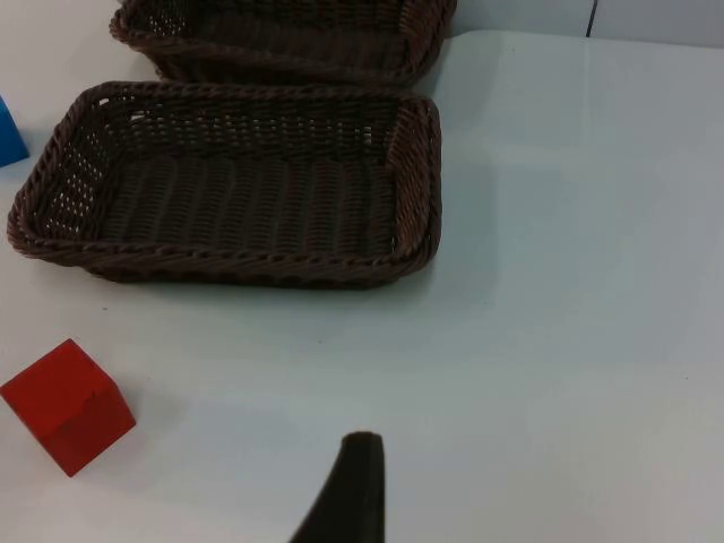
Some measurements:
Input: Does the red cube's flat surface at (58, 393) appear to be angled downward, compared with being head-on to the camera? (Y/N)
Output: N
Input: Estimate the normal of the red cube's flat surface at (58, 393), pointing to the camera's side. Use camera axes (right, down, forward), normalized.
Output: x=-0.02, y=-0.66, z=-0.75
